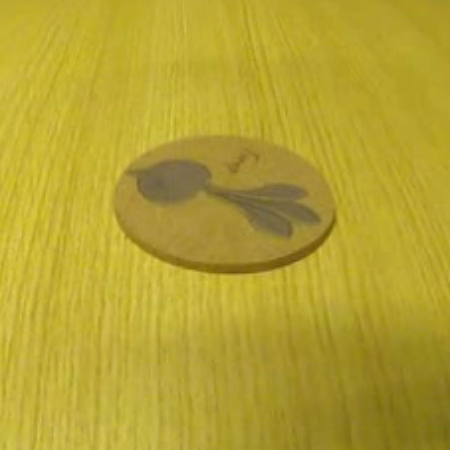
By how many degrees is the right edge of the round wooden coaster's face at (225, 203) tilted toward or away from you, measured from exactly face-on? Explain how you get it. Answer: Normal (right, down, forward): [0.03, -0.72, -0.70]
Result: away by 2 degrees
